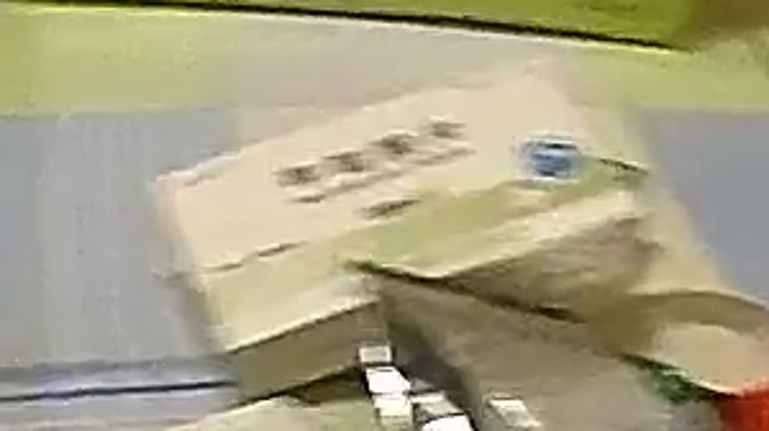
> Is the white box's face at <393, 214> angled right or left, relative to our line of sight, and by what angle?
Left by 4°
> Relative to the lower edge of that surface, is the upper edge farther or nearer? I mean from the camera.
Farther
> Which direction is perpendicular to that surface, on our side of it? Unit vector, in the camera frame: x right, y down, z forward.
(-0.06, -0.68, -0.73)
